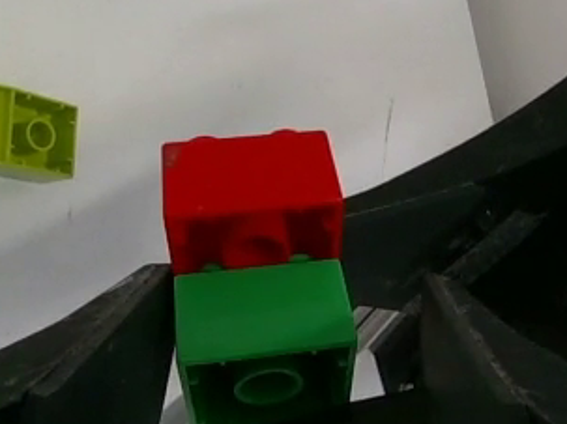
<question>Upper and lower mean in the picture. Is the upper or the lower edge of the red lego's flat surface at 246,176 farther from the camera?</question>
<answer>the upper edge</answer>
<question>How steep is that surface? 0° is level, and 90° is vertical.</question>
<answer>62 degrees</answer>
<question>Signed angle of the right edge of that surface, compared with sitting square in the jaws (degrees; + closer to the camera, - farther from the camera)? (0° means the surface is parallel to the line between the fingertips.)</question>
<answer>-1</answer>
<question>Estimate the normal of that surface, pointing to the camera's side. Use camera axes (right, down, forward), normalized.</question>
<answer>[-0.02, -0.71, -0.71]</answer>
